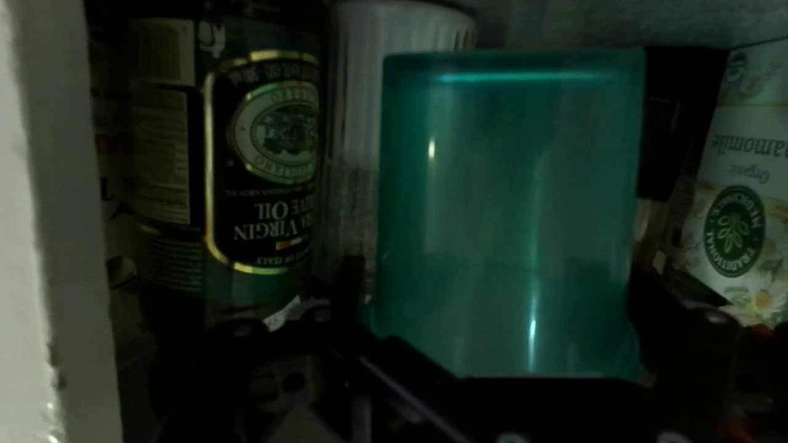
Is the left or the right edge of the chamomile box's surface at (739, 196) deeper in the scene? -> The left edge
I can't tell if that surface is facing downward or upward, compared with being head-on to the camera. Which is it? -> Upward
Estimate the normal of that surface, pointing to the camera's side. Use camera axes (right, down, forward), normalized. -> [-0.99, -0.11, 0.05]
